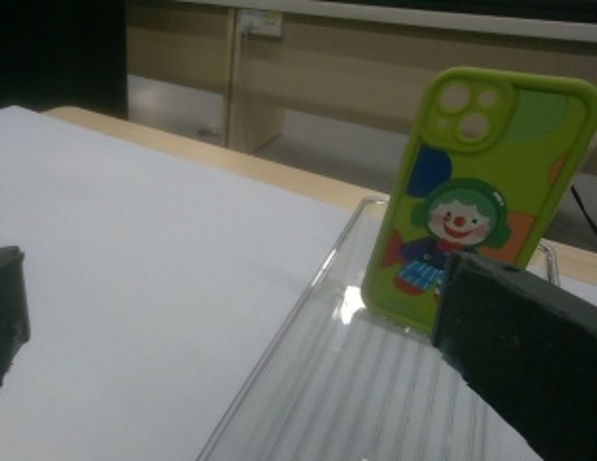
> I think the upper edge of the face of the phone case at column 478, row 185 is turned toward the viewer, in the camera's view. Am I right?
yes
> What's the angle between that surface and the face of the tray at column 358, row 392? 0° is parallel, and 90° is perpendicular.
79 degrees
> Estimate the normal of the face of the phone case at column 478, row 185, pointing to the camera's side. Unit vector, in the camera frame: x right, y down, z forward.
[-0.30, 0.29, -0.91]
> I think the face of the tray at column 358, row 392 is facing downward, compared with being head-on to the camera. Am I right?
no
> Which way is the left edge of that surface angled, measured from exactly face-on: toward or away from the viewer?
toward the viewer
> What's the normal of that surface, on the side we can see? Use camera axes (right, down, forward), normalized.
[0.14, -0.84, -0.52]
